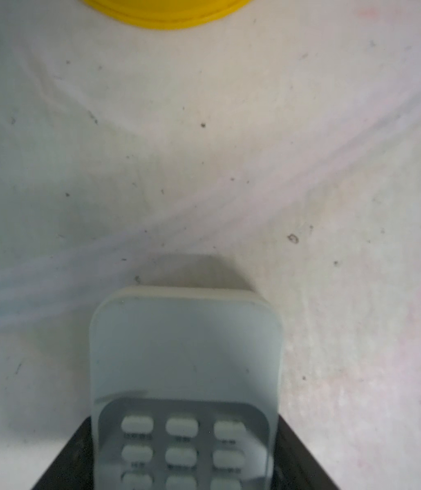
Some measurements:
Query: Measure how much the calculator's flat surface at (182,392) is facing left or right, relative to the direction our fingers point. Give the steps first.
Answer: Normal (right, down, forward): (0.07, 0.05, -1.00)
Fingers: (-0.11, -0.38, 0.92)
Result: Left by 3 deg.
